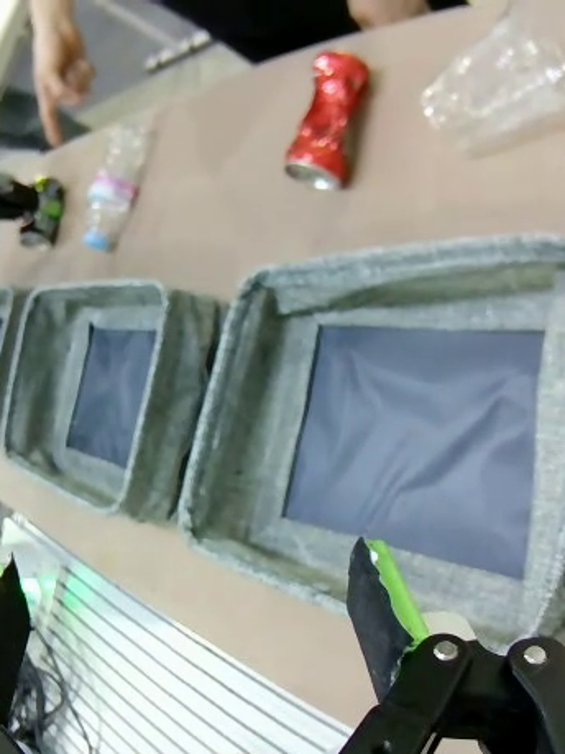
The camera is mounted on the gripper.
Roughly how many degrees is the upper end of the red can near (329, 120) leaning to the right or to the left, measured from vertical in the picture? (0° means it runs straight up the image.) 16° right
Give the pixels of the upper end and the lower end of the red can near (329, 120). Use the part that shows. (347, 54) and (310, 186)
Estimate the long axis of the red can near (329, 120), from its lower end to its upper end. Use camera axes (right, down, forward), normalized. x=0.31, y=-0.95, z=-0.01
